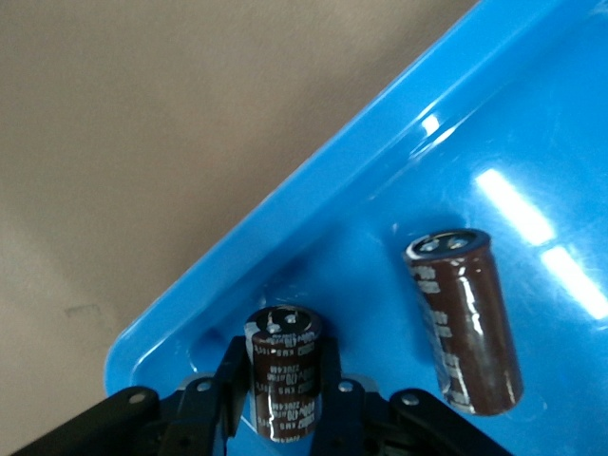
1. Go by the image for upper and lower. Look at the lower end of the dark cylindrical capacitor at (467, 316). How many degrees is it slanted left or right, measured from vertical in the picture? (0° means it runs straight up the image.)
13 deg right
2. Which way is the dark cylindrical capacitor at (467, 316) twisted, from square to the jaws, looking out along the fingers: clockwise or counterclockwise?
Counterclockwise
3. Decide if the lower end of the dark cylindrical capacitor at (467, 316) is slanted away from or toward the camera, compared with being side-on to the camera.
Away
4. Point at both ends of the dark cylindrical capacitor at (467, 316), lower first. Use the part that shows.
(489, 414) and (448, 230)
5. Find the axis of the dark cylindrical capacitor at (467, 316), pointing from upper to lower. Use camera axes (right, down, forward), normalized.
[0.29, 0.94, 0.17]
